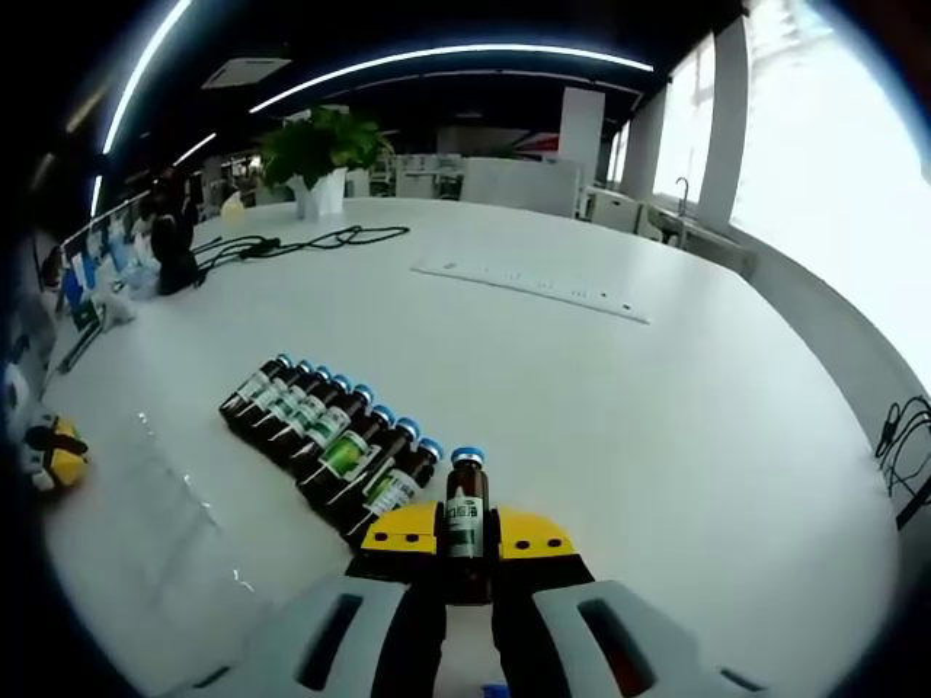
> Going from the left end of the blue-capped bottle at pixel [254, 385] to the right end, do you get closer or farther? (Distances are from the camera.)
Farther.
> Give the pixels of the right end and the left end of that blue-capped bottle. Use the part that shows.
[287, 355] and [222, 415]
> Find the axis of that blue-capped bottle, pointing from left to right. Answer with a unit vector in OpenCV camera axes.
[0.36, -0.54, 0.76]
